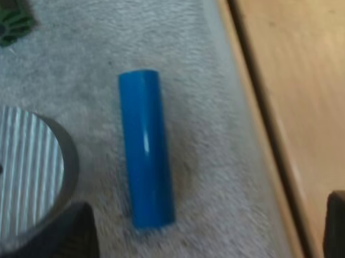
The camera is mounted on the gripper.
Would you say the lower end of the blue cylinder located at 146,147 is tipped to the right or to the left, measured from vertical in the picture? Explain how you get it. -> Ends: lower 157,227; upper 134,70
Result: to the right
